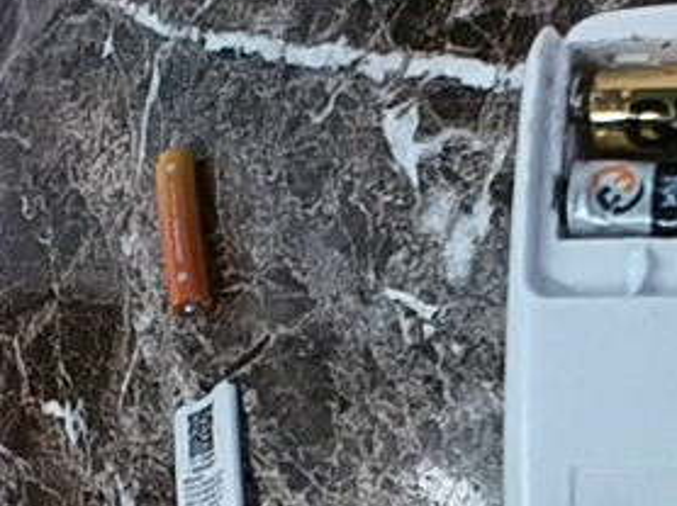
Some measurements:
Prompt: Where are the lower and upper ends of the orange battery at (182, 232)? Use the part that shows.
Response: (194, 315) and (174, 149)

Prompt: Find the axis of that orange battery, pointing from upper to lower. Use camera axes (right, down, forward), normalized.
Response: x=0.21, y=0.86, z=-0.47

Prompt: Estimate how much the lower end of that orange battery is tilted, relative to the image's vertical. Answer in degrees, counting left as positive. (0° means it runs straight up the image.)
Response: -7

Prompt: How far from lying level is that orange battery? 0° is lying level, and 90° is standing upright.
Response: 1 degree

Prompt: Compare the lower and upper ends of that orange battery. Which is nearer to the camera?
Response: The lower end

